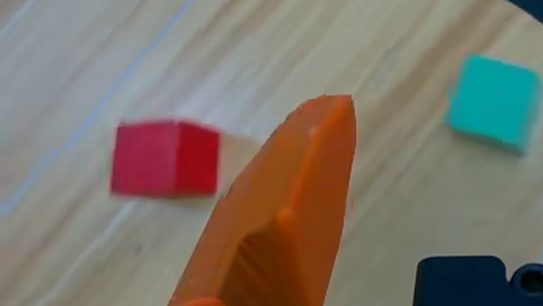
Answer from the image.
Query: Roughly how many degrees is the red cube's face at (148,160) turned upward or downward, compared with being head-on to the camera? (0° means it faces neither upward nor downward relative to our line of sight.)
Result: 7 deg up.
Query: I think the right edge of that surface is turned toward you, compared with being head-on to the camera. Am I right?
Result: Yes.
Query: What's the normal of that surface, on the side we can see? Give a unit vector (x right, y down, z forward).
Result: (-0.50, -0.09, -0.86)
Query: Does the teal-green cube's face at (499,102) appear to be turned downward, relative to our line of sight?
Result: No.
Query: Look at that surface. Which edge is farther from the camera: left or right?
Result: Left.
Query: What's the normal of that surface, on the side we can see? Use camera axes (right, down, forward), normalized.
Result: (-0.47, -0.16, -0.87)
